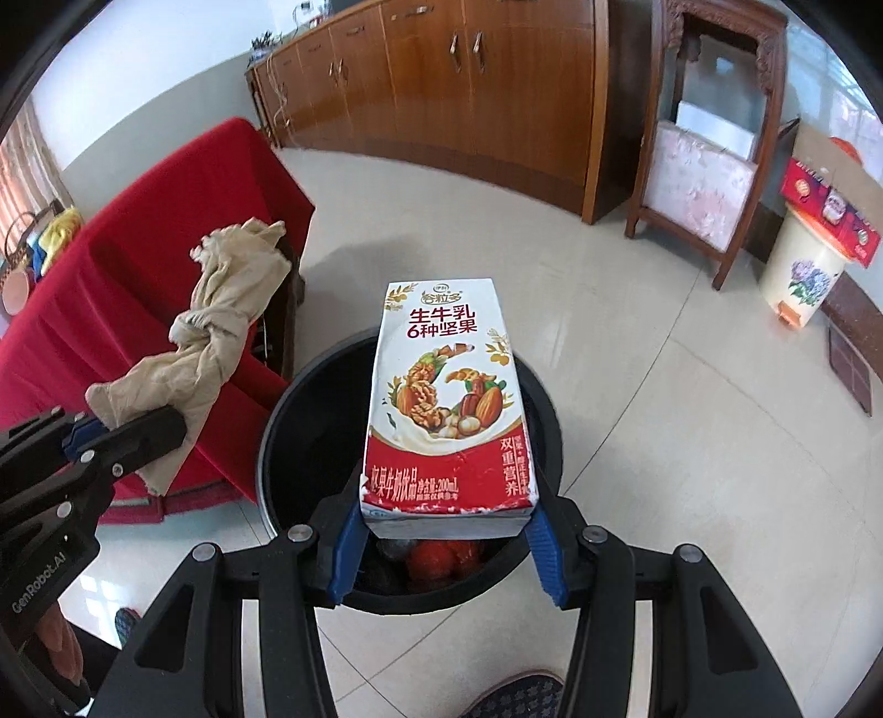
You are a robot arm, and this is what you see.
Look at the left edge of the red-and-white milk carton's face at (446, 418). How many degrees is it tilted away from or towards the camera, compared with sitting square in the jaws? Away by 5 degrees.
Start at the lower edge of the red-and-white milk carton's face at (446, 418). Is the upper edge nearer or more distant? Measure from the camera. More distant.
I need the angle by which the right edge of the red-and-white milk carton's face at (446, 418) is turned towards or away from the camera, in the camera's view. Towards by 6 degrees.
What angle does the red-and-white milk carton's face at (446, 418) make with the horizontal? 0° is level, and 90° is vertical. 6 degrees.
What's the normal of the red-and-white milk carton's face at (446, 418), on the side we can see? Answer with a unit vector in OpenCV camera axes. [-0.09, -0.69, -0.72]
